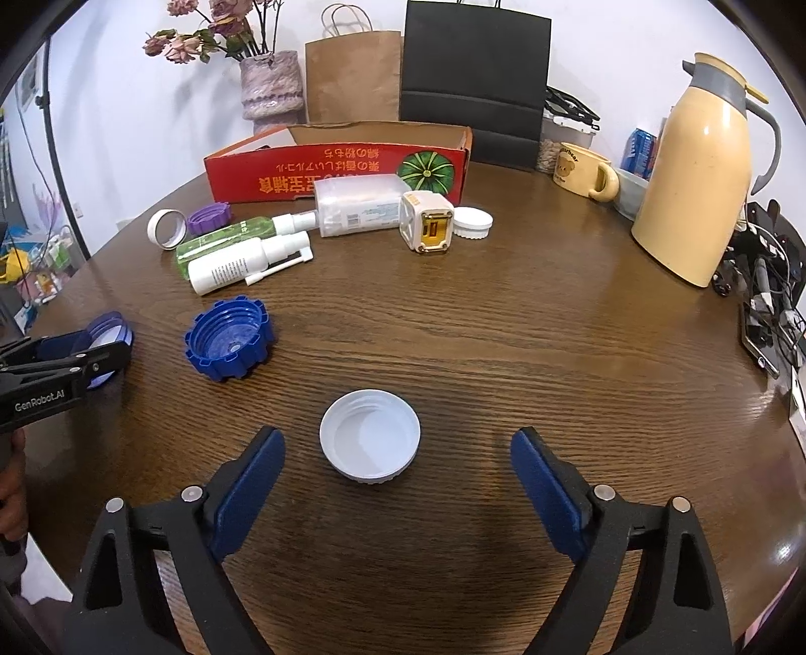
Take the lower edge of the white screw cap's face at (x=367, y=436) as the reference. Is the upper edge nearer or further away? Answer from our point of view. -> further away
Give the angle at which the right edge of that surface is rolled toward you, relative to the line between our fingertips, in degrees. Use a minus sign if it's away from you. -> 0
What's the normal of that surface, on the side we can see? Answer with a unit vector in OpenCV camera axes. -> [0.01, -0.69, -0.72]
